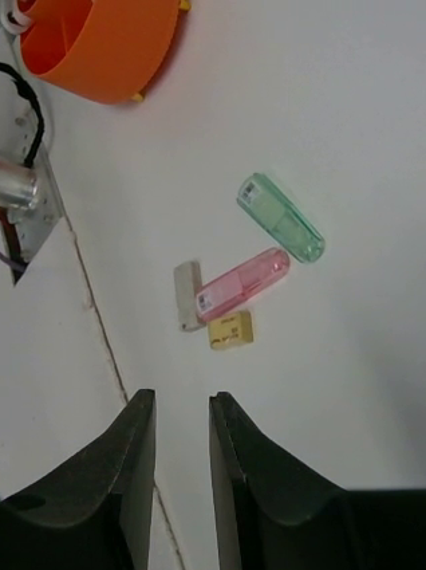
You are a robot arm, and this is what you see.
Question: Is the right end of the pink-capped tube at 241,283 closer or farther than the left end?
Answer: Closer.

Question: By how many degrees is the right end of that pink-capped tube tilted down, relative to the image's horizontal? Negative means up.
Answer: -31

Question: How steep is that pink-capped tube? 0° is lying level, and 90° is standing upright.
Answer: 6°.

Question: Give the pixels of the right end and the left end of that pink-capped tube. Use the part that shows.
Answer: 288,255 and 195,311

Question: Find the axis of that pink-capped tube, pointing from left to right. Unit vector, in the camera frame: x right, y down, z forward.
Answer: [0.75, -0.47, -0.48]

